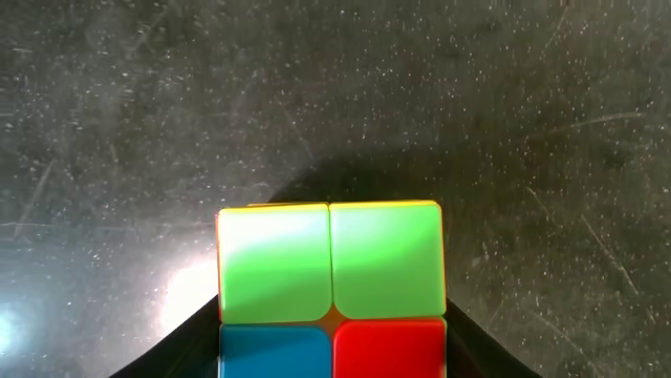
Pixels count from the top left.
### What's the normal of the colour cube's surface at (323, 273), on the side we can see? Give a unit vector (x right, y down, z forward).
x=0.02, y=-0.08, z=-1.00

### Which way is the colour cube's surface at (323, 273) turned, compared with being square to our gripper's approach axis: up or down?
up

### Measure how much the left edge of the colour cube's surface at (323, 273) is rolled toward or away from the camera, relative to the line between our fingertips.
1 degree toward

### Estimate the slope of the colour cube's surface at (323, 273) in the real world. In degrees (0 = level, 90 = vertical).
3 degrees

